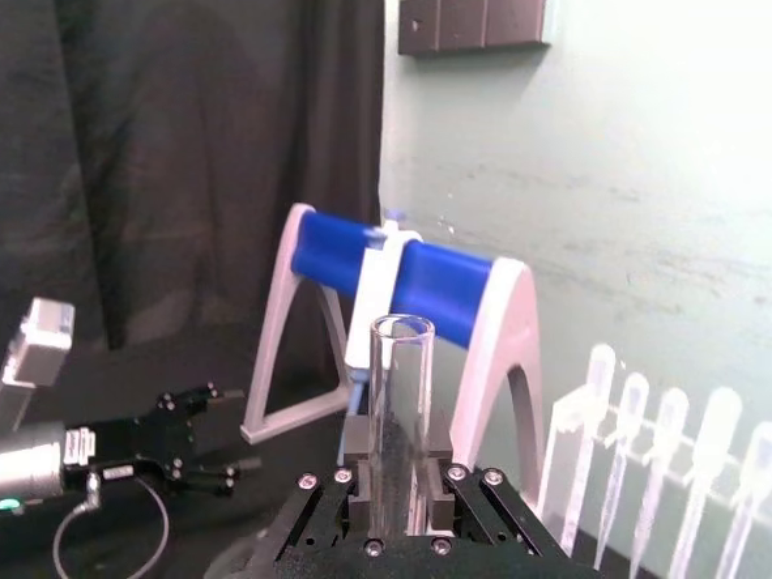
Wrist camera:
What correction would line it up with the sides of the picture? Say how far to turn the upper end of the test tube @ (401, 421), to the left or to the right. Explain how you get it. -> Ends: upper (404, 315); lower (397, 539)
Result: turn it to the left by 2 deg
